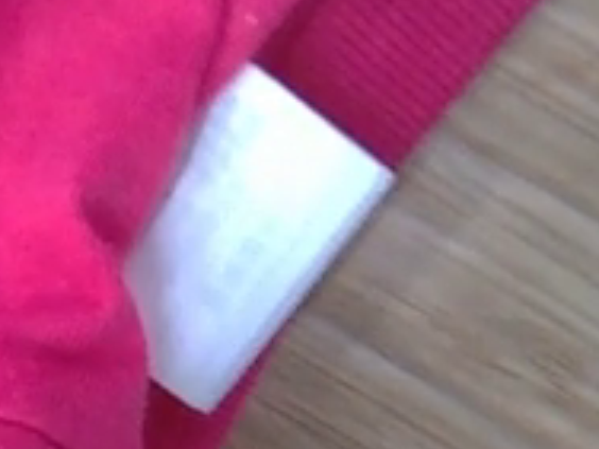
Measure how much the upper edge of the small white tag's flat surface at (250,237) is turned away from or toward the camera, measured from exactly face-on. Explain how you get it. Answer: Normal (right, down, forward): [0.01, 0.02, -1.00]
Result: toward by 2 degrees
